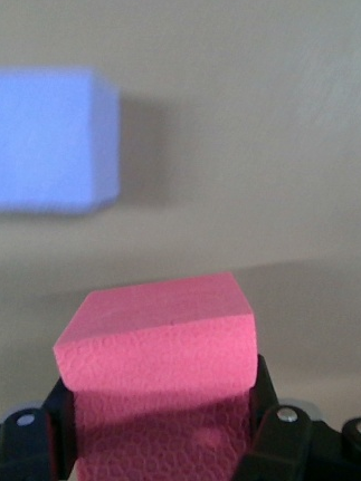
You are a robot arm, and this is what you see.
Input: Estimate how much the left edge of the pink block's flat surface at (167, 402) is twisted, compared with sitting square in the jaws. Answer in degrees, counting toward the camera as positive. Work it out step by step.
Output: Normal (right, down, forward): [0.00, 0.06, -1.00]
Line between the fingertips: [1.00, -0.01, -0.03]
Result: 2
